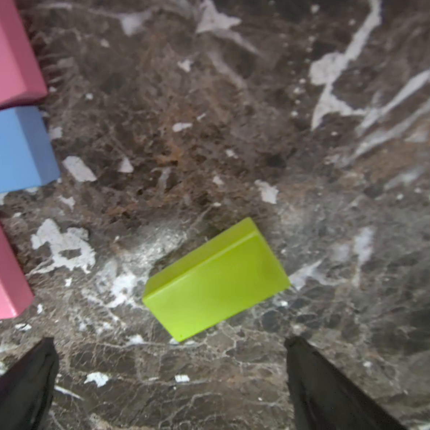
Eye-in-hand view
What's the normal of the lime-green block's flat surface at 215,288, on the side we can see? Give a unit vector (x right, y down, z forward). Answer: (0.07, 0.38, -0.92)
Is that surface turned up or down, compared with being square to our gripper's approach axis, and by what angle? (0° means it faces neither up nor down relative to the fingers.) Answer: 5 degrees up.
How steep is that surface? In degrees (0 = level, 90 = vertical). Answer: 1 degree.
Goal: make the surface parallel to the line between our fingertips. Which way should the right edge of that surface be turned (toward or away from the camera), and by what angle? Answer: Turn it 5 degrees away from the camera.
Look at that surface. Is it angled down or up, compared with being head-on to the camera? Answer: Down.
